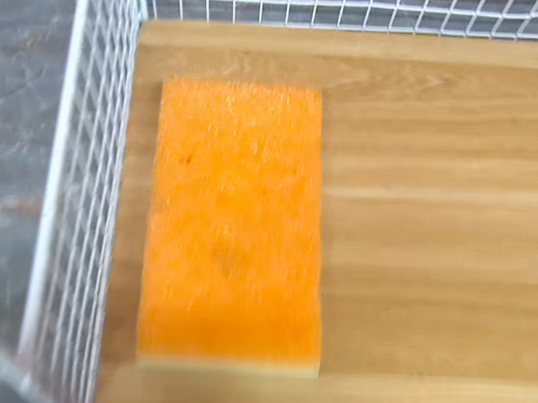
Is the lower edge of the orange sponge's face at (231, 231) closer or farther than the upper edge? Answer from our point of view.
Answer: Closer.
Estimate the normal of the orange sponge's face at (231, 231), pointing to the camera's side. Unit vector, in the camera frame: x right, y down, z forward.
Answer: (0.09, -0.54, -0.84)
